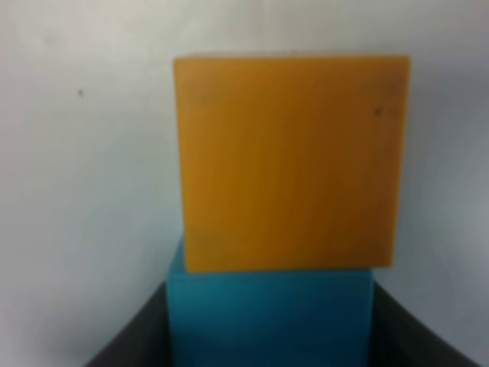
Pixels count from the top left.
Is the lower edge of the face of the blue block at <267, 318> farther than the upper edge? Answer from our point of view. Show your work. Normal (right, down, forward): [0.01, 0.28, -0.96]
Result: Yep
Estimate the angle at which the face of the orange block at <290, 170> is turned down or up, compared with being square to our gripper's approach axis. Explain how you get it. Normal (right, down, forward): [0.03, 0.32, -0.95]
Fingers: [-0.01, -0.38, 0.93]
Result: Up by 3 deg
